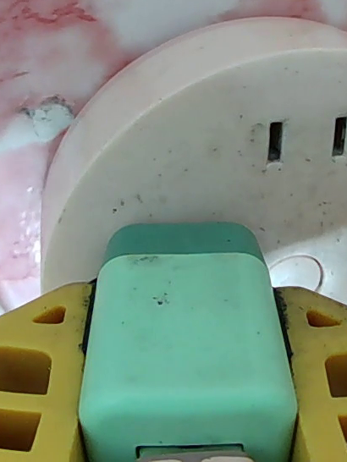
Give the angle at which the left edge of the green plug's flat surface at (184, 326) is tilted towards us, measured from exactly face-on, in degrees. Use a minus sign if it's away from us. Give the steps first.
Normal (right, down, forward): x=-0.02, y=-0.85, z=-0.52
Result: -2
